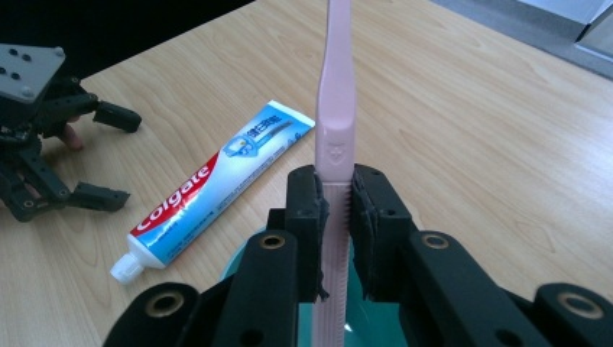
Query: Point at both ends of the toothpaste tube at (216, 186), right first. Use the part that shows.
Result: (298, 105) and (119, 281)
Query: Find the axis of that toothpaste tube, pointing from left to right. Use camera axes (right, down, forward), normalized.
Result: (0.56, -0.67, 0.49)
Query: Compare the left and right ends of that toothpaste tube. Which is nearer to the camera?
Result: the left end
